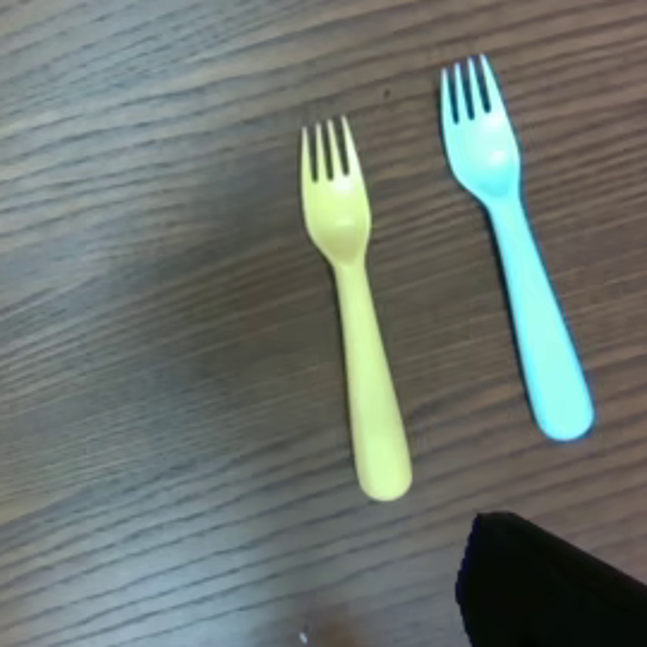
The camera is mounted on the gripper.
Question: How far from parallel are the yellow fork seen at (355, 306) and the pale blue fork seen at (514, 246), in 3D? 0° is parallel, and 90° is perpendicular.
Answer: 8°

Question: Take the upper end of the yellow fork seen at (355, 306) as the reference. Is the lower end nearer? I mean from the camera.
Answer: No

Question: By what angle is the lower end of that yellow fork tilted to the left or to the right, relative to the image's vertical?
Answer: 11° right

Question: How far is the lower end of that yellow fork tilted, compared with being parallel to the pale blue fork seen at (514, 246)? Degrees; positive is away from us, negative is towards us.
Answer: -2

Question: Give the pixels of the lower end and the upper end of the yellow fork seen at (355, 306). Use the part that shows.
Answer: (392, 499) and (319, 122)

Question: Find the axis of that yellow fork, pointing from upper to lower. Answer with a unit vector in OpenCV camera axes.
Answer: [0.17, 0.96, 0.22]

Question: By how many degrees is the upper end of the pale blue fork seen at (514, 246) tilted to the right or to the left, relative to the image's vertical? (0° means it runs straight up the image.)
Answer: 18° left

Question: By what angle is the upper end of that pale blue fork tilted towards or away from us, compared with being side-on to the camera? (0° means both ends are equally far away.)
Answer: 14° towards

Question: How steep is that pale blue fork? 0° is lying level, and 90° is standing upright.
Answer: 1°

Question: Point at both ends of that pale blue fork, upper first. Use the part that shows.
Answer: (455, 64) and (576, 439)

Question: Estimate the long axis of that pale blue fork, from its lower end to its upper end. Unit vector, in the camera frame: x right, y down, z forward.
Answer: [-0.30, -0.92, -0.25]

